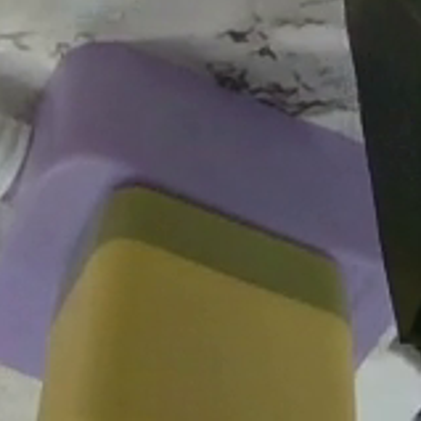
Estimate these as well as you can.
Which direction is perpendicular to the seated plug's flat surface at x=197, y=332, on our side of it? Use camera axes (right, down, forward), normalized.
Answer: x=0.36, y=-0.63, z=-0.69
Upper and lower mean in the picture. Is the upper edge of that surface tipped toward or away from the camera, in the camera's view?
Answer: away
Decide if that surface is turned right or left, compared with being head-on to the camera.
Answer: right
